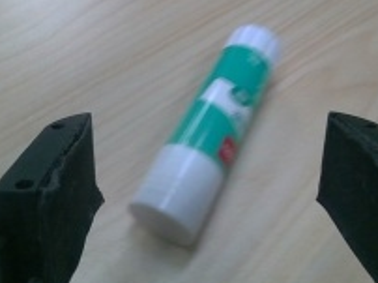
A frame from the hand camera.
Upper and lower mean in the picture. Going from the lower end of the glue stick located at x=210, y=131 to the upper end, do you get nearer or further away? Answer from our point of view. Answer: further away
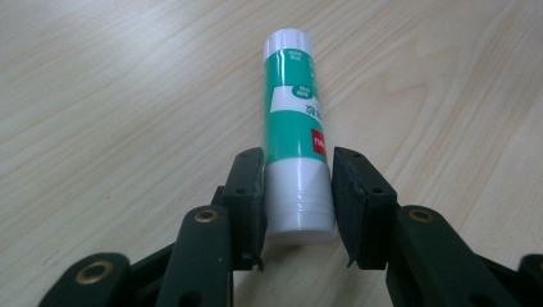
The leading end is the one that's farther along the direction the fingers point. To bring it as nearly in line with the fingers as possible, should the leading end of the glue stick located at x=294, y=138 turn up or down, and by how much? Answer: turn it 45 degrees down
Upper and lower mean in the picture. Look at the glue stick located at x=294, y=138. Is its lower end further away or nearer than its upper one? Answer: nearer
